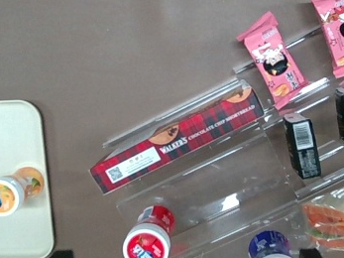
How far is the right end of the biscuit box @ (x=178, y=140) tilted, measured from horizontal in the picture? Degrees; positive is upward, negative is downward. 27
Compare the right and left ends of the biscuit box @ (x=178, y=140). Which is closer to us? The right end
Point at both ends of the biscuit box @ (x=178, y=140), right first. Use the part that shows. (x=257, y=100) and (x=95, y=181)
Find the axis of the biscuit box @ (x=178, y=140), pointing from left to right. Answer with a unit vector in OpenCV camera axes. (0.88, -0.45, -0.17)
